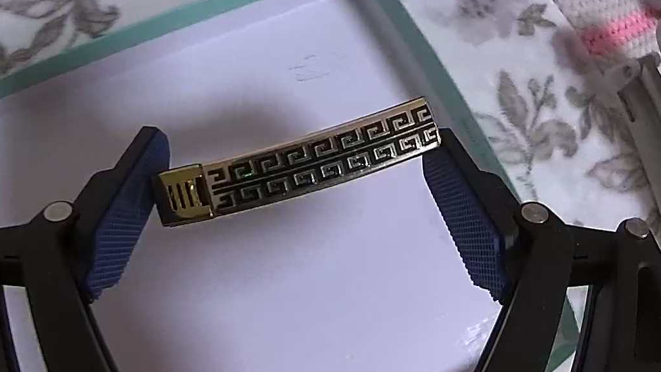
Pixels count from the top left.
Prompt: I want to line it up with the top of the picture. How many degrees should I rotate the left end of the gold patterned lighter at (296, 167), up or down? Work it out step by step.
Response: Ends: left (156, 206); right (433, 117)
Result: turn it 18° up

